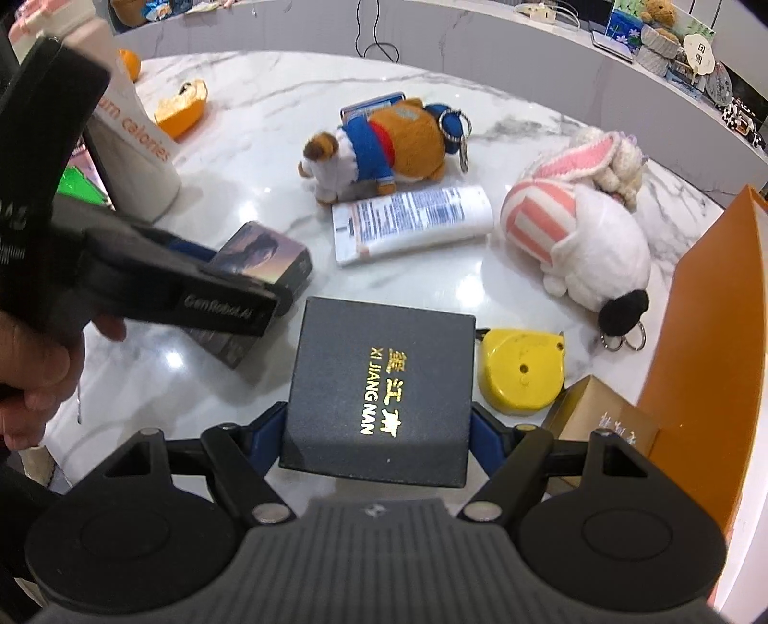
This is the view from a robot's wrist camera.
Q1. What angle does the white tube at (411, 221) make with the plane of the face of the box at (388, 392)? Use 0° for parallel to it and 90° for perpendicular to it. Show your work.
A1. Ends: left (331, 239); right (491, 207)
Axis, right to left (right, down, forward): (-0.97, 0.17, 0.16)
Other normal: (0.05, -0.40, -0.91)
Result: 15 degrees

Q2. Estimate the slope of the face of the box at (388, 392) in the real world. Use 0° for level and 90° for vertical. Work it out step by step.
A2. Normal (right, down, forward): (0.05, -0.40, -0.91)
Up: (-0.01, -0.45, -0.89)
Result: 4 degrees

